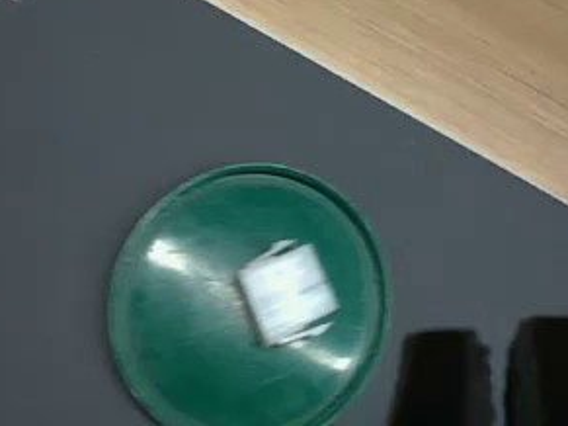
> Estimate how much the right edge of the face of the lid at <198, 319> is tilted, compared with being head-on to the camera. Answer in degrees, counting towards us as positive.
-5
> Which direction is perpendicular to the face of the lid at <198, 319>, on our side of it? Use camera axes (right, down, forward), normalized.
x=0.15, y=-0.20, z=-0.97
